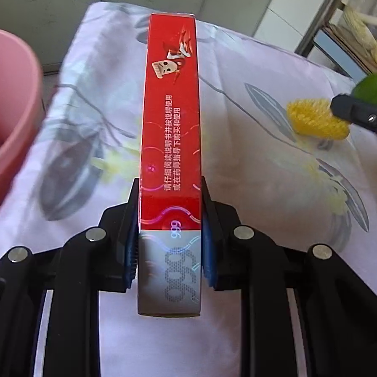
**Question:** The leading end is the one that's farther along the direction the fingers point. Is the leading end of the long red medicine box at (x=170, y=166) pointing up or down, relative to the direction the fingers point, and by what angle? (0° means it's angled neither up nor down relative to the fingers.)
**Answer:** up by 54 degrees

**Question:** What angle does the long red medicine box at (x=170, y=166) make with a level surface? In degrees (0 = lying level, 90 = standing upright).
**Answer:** 22 degrees

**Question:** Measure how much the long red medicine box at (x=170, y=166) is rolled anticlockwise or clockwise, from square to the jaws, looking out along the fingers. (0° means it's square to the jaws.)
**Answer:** clockwise by 1 degree

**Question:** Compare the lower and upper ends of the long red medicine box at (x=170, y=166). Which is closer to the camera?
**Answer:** the lower end

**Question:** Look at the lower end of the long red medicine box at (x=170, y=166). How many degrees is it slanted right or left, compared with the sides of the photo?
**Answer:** left by 1 degree

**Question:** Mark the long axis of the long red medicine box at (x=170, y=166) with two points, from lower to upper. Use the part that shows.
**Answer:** (x=167, y=316) and (x=173, y=14)

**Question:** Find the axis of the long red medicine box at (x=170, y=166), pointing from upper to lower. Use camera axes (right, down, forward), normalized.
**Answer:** (0.00, 1.00, -0.10)

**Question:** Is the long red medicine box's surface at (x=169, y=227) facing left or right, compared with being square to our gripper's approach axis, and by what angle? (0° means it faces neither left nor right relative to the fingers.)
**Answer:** right by 4 degrees

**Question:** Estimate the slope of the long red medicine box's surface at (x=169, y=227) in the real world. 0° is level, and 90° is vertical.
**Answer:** 27 degrees

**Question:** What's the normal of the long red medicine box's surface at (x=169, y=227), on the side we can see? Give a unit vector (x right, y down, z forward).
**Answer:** (0.14, -0.07, -0.99)

